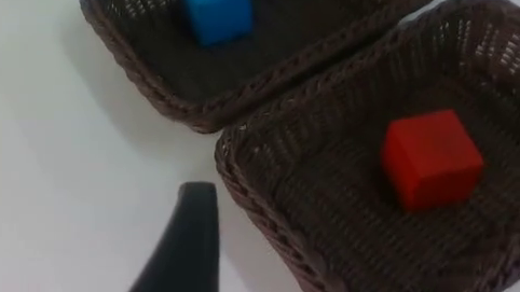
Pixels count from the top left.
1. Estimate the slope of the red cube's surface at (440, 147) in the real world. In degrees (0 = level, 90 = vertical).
2 degrees
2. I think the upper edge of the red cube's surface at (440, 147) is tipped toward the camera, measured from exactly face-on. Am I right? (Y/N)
N
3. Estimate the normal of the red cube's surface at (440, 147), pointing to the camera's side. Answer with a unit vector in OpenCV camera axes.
x=0.04, y=-0.55, z=-0.84
